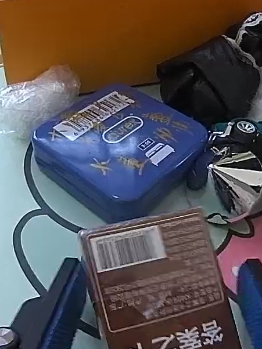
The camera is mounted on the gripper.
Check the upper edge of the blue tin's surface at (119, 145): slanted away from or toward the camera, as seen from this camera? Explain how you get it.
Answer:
Normal (right, down, forward): x=-0.01, y=-0.65, z=-0.76
Result: Away.
